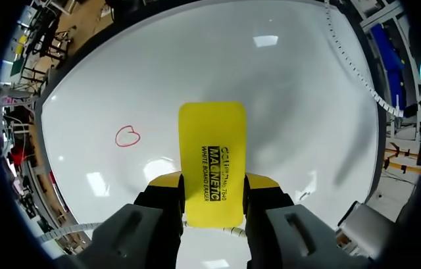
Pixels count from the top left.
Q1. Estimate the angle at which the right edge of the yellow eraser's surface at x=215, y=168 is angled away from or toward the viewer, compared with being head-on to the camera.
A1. toward the viewer by 1 deg

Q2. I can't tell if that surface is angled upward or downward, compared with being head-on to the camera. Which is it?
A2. downward

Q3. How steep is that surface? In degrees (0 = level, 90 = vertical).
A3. 3 deg

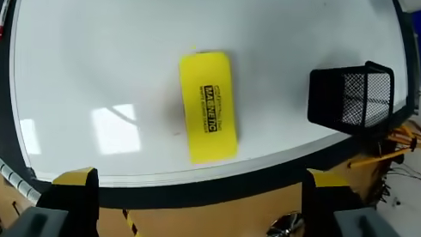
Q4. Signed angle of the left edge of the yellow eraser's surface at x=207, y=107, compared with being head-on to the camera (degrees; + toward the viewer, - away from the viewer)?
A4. 6

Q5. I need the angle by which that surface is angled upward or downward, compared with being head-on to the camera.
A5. downward by 7 deg

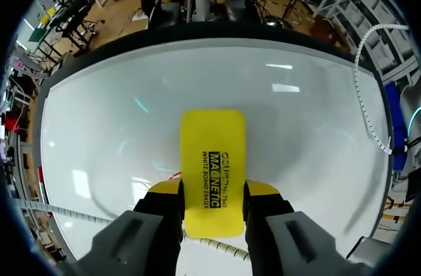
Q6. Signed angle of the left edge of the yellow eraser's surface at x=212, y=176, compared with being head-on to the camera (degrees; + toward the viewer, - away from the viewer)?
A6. -1

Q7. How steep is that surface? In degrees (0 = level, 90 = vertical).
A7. 2 deg

